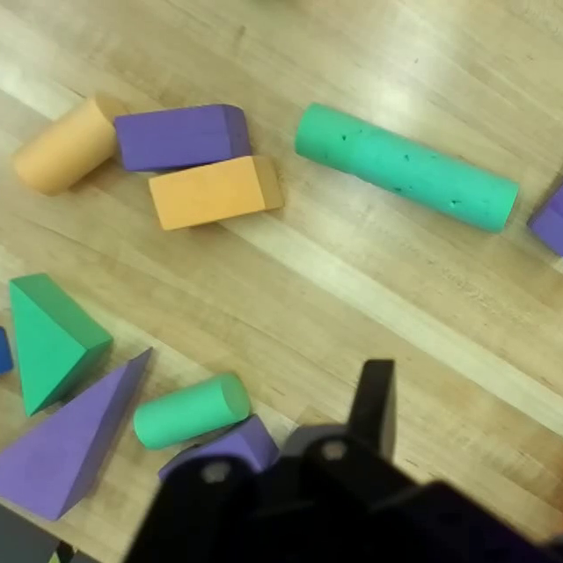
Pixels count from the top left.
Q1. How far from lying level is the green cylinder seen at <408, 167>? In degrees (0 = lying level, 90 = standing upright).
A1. 3°

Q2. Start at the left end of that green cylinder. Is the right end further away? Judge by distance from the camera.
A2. no

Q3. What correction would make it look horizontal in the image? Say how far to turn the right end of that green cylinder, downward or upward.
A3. turn it 23° up

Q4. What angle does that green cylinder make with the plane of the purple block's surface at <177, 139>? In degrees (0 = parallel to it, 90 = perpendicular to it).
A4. 4°

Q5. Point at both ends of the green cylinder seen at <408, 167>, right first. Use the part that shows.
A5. <510, 211> and <300, 121>

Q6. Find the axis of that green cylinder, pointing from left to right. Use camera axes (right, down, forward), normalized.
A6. (0.88, 0.39, -0.28)

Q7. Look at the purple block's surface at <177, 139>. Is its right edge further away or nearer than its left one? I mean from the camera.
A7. nearer

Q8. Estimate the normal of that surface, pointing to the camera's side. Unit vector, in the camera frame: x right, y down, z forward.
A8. (-0.28, 0.12, -0.95)

